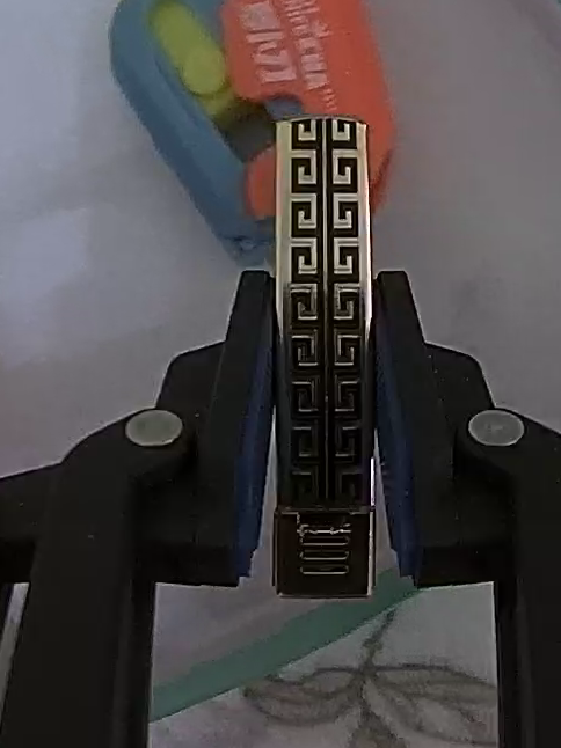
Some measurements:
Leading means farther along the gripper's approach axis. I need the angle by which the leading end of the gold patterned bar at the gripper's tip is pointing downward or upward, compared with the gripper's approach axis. Up by 56 degrees.
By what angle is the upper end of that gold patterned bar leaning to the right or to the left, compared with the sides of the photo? 0 degrees.
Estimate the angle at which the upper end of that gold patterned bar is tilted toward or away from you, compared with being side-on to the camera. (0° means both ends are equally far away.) Toward by 1 degree.
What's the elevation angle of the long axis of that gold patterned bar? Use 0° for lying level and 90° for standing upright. 2 degrees.
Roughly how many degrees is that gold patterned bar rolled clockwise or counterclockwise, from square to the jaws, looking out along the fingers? 0 degrees.
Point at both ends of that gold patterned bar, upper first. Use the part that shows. (323,117) and (322,598)
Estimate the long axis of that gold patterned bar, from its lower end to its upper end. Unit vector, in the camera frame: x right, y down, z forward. [0.01, -1.00, -0.04]
